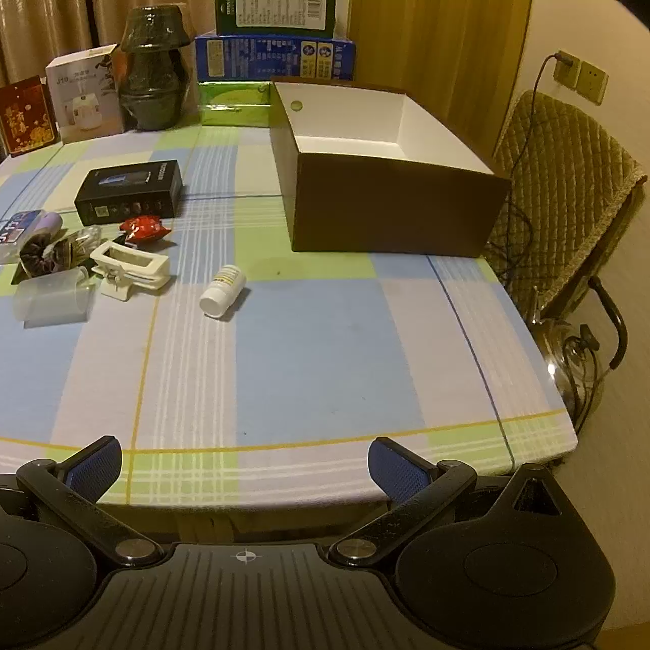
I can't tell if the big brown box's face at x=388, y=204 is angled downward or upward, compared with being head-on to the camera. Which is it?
Down.
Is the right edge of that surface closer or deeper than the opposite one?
Deeper.
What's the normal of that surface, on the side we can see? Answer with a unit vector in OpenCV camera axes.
[0.15, 0.77, -0.62]
